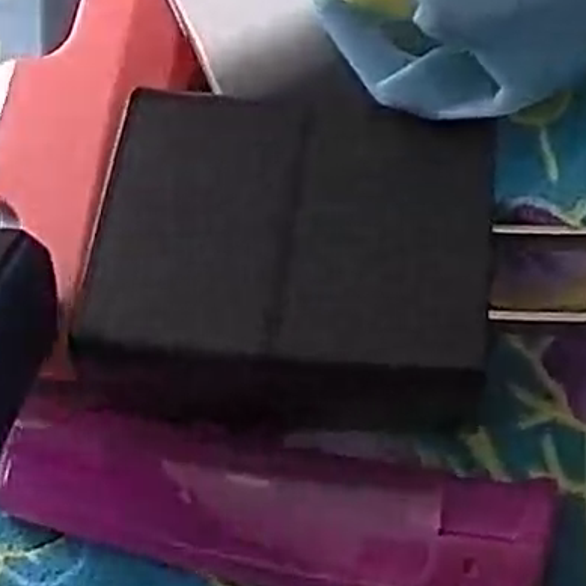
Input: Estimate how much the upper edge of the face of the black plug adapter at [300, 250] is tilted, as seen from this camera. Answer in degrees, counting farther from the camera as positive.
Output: 21
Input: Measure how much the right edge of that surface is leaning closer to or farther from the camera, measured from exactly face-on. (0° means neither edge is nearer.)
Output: 7° closer to the camera.
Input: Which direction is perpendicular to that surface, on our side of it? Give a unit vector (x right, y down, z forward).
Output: [-0.13, -0.32, -0.94]
